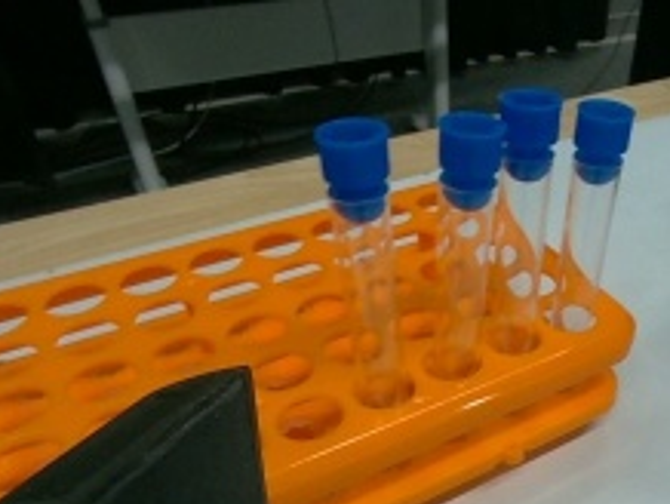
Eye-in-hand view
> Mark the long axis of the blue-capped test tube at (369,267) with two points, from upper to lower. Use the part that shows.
(352,117) and (385,407)
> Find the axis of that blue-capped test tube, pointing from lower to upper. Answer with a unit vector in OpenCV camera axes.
[-0.11, -0.84, -0.54]
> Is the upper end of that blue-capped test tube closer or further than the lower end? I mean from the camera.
Closer
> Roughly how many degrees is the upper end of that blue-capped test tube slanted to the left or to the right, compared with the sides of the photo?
6° to the left
